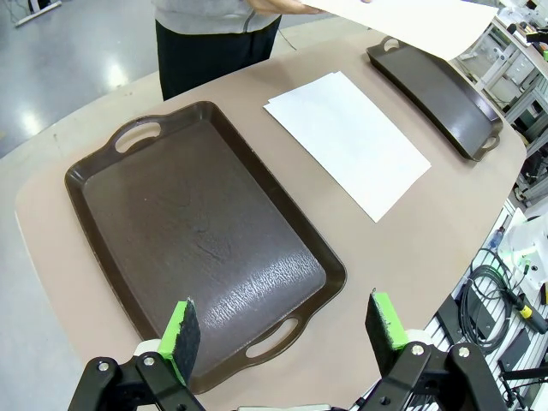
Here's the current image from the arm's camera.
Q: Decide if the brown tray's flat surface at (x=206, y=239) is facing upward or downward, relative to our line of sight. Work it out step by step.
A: Normal (right, down, forward): [0.18, -0.40, -0.90]
Result: Up.
